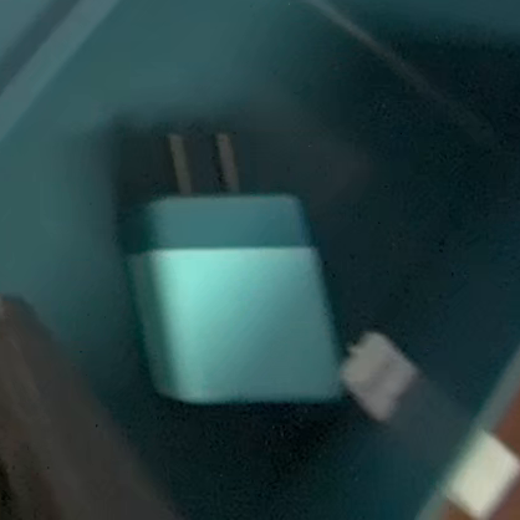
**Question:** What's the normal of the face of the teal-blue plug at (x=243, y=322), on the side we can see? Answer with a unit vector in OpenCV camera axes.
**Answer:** (0.34, 0.05, -0.94)

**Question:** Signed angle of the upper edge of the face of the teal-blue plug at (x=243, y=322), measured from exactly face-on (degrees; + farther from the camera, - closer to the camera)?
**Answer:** -6

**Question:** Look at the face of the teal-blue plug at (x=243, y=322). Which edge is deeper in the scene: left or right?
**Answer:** the right edge

